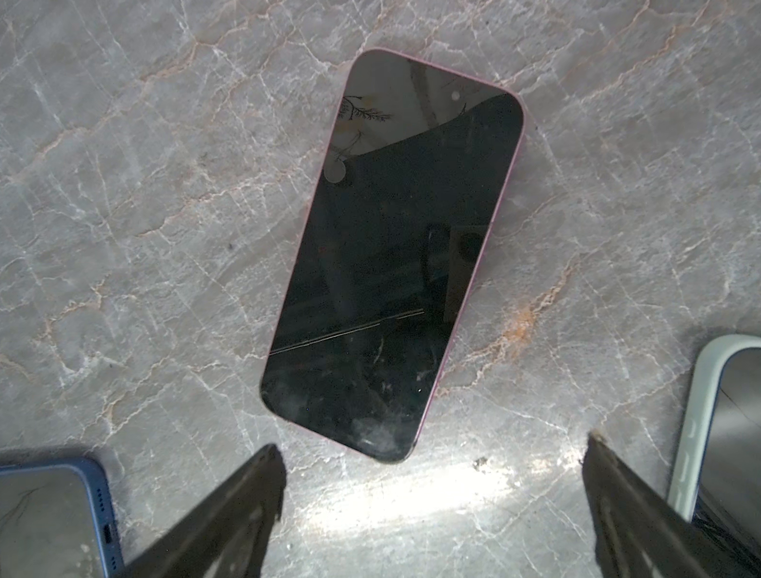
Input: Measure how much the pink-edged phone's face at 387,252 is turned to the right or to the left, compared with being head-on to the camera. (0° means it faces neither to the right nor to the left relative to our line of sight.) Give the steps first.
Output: Normal (right, down, forward): x=-0.26, y=0.10, z=-0.96
Result: To the left by 14°
